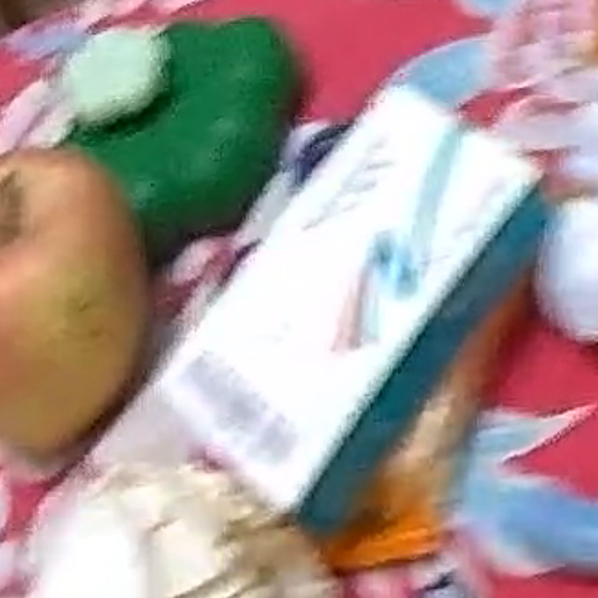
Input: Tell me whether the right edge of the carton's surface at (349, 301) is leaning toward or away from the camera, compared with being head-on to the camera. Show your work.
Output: Normal (right, down, forward): [-0.46, -0.47, -0.75]
Result: toward the camera
